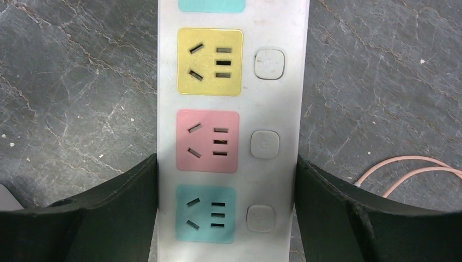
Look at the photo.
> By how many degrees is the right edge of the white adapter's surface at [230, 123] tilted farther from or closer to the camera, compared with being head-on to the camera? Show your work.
Normal (right, down, forward): (0.00, 0.10, -0.99)
Result: 0°
